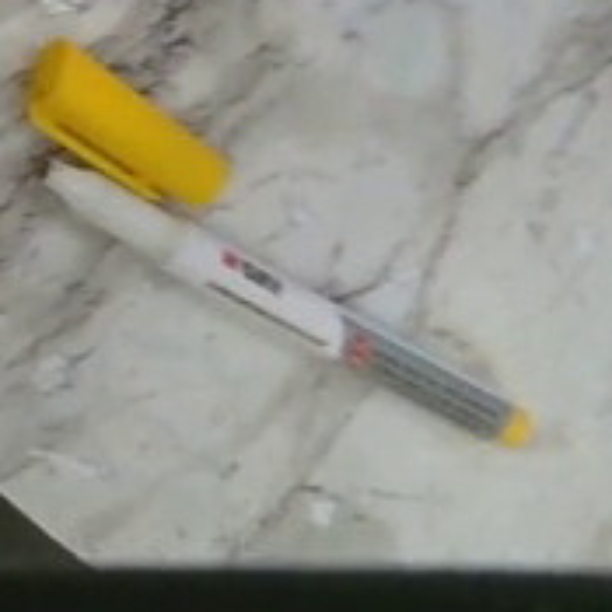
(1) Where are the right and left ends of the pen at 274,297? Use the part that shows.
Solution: 529,436 and 46,173
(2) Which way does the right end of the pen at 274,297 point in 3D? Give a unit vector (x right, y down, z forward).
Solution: (0.65, 0.37, 0.66)
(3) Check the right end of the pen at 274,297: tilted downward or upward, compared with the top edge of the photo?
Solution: Downward
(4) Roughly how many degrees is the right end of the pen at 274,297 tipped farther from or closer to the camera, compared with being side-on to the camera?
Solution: 42 deg farther from the camera
